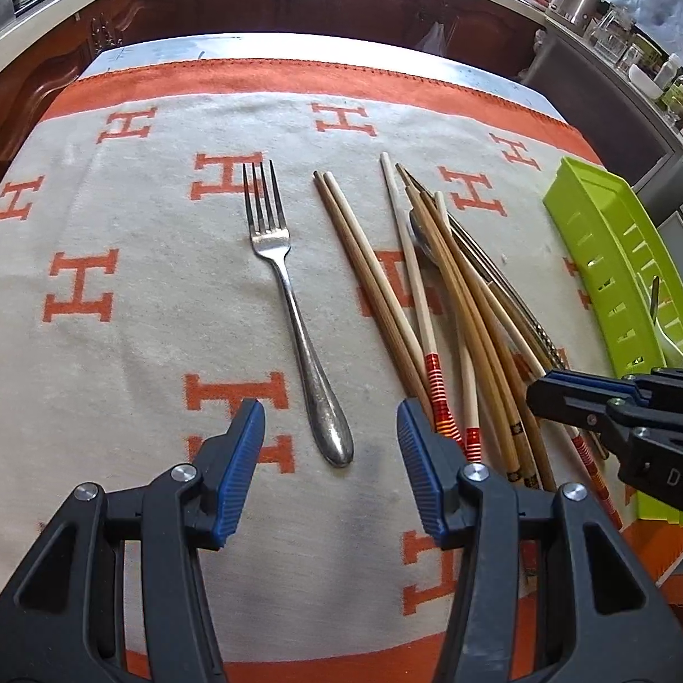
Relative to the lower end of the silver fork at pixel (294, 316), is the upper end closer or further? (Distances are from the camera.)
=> further
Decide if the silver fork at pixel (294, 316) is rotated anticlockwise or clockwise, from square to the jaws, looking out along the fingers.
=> anticlockwise
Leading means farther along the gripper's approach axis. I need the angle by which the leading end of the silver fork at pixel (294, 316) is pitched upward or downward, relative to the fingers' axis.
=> 53 degrees up
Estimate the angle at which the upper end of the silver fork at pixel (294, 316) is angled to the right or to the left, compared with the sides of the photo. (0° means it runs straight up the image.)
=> 17 degrees left
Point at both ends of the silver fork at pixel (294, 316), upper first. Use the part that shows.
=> (250, 162) and (344, 467)
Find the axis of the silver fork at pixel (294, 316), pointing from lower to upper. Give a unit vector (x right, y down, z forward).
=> (-0.32, -0.91, 0.27)
